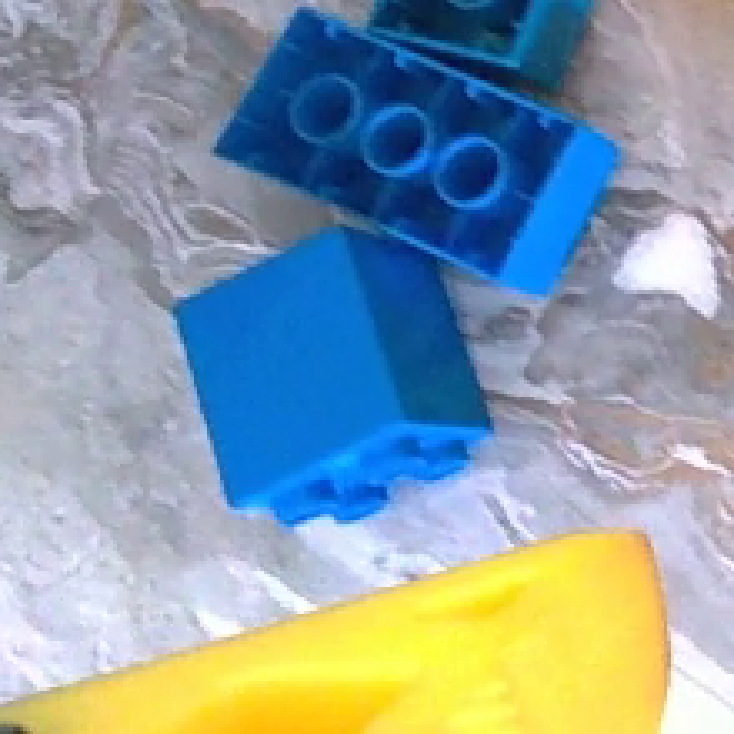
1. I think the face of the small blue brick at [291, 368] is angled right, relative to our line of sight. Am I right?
No.
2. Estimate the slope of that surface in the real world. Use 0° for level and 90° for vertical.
0 degrees.
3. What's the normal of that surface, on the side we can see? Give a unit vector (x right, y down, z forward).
(-0.51, -0.10, -0.85)
